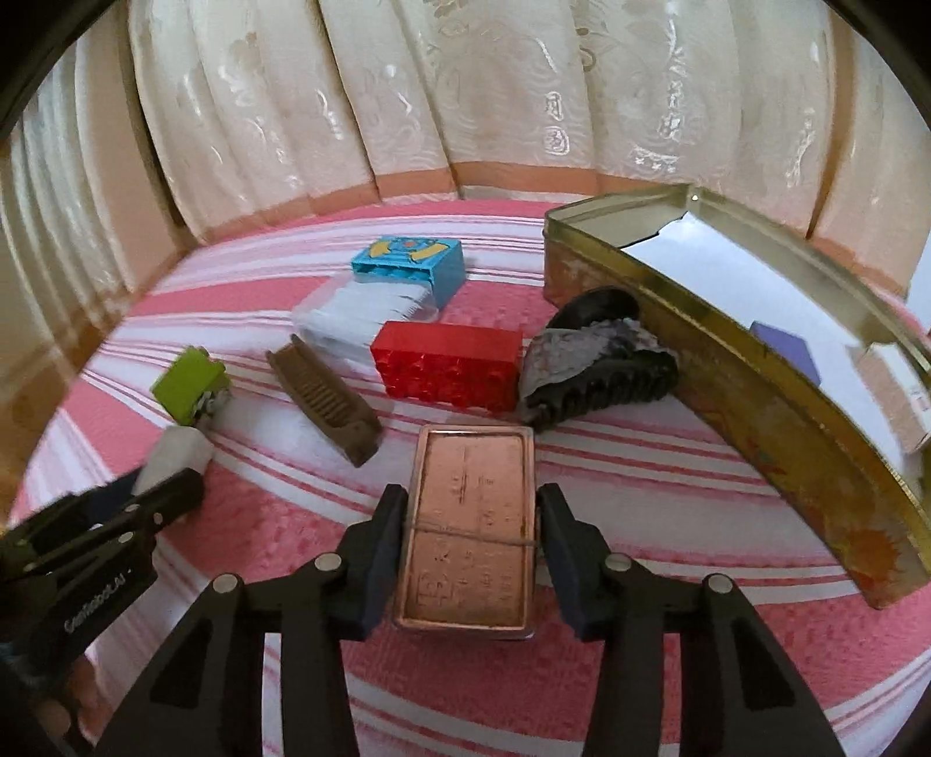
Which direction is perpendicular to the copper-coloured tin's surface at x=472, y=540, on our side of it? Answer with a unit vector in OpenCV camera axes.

(-0.07, -0.66, -0.75)

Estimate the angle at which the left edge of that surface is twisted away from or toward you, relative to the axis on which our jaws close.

4° away from me

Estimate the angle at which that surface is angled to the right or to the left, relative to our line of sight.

3° to the left

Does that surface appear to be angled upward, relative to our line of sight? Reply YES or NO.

YES

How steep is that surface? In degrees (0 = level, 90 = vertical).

3°

